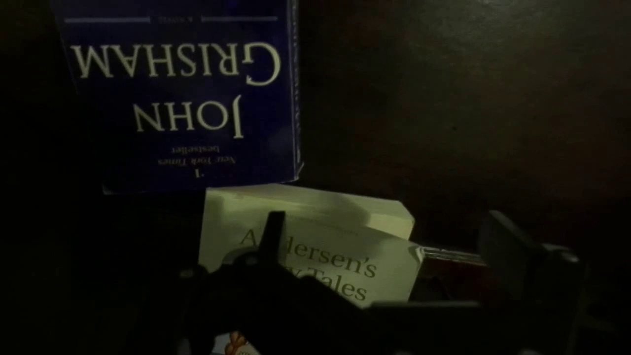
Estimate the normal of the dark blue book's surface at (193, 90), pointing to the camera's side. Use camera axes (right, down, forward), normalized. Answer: (0.11, 0.46, -0.88)
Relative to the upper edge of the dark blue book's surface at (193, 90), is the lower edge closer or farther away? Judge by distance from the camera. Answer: farther away
